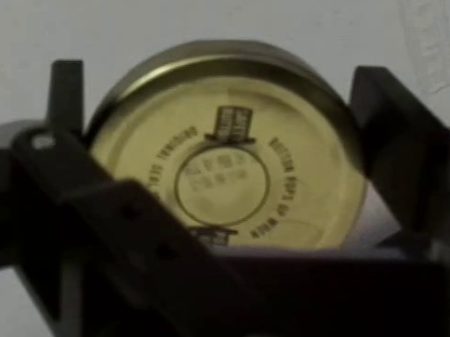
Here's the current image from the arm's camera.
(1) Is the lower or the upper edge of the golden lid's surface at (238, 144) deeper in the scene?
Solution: The lower edge.
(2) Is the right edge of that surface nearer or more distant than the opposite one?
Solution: More distant.
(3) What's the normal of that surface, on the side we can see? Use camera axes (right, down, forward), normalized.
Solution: [0.11, 0.43, -0.90]
